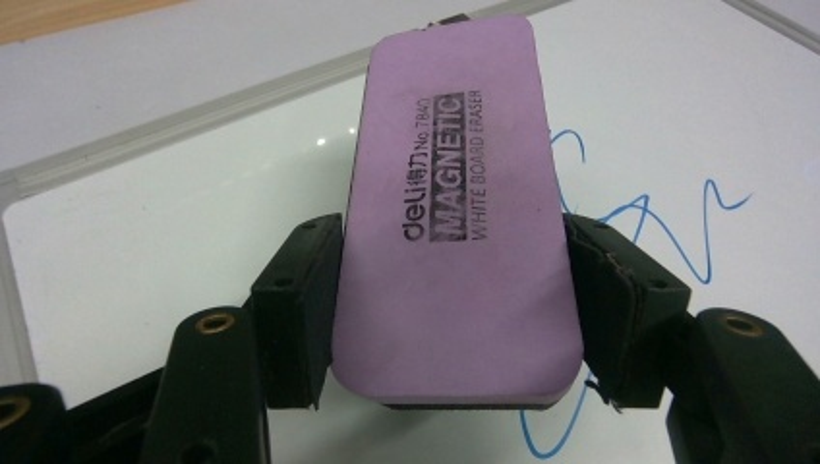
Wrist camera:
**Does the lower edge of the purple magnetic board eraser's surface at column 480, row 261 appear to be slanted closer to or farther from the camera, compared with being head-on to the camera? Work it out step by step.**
Normal (right, down, forward): (-0.09, -0.39, -0.92)
Result: closer

